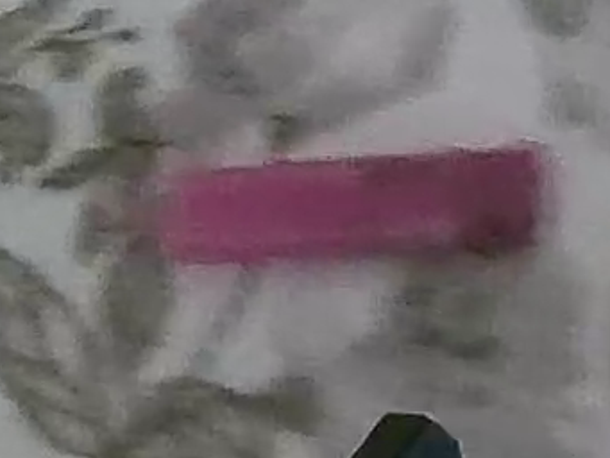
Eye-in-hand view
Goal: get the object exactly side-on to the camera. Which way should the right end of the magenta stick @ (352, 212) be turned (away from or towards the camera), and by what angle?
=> turn it 21 degrees away from the camera
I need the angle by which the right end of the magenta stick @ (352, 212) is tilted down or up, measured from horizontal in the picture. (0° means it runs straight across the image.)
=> 4 degrees up
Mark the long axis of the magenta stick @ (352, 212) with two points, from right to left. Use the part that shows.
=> (551, 198) and (156, 224)
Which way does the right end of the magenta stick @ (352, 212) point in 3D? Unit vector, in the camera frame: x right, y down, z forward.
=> (0.92, -0.06, -0.40)
